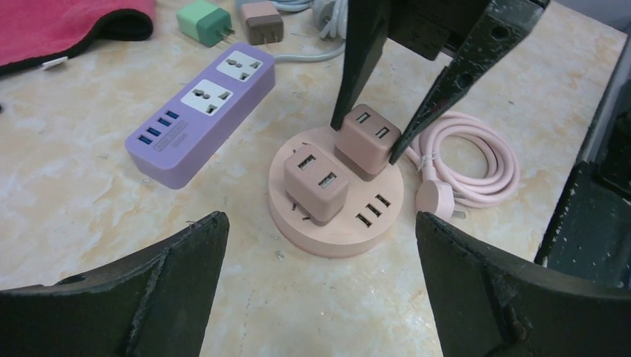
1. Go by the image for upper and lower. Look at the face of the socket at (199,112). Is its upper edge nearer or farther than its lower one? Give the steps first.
Normal (right, down, forward): [0.10, -0.51, -0.85]
Result: Farther
